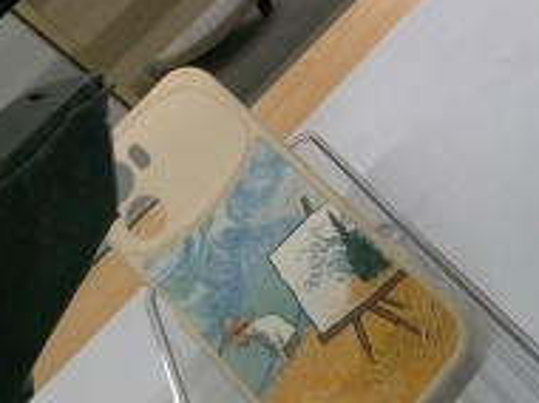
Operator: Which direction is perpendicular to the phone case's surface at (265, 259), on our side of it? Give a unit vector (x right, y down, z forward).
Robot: x=-0.22, y=-0.08, z=-0.97
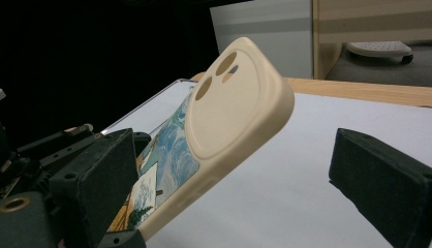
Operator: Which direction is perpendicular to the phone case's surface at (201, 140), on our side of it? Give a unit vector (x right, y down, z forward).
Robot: x=-0.74, y=-0.44, z=-0.51
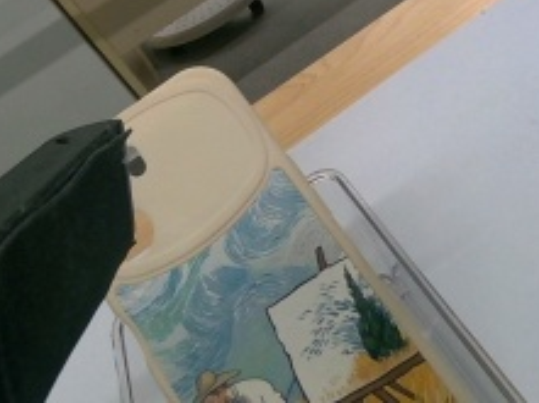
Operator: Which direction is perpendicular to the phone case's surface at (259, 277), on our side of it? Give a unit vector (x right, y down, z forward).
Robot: x=-0.12, y=-0.07, z=-0.99
